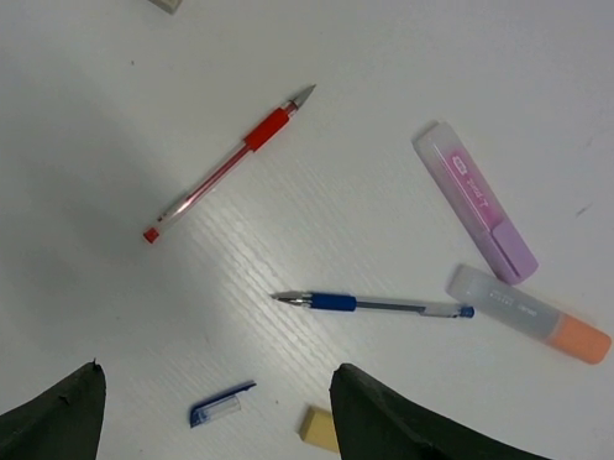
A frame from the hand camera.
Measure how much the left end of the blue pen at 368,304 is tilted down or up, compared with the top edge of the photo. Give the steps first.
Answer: Ends: left 272,297; right 473,312
Result: Up by 4 degrees
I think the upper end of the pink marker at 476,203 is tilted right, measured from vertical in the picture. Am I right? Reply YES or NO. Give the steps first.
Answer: Ends: upper 430,128; lower 522,281
Result: NO
